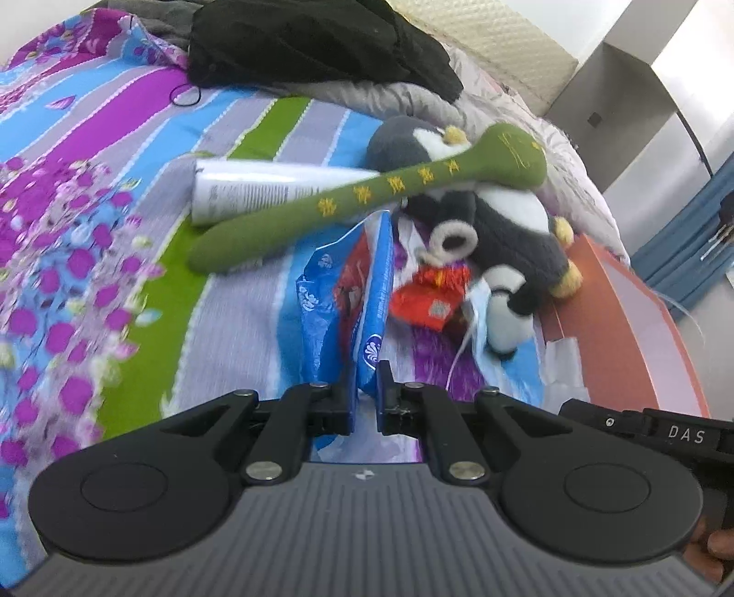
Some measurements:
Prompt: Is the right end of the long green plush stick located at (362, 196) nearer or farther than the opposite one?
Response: Farther

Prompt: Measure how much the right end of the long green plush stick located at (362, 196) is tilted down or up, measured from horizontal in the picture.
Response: Up by 18°

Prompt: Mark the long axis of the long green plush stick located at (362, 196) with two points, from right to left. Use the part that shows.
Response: (541, 147) and (188, 263)

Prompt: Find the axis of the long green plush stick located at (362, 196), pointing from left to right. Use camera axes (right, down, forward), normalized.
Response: (0.84, -0.40, 0.36)

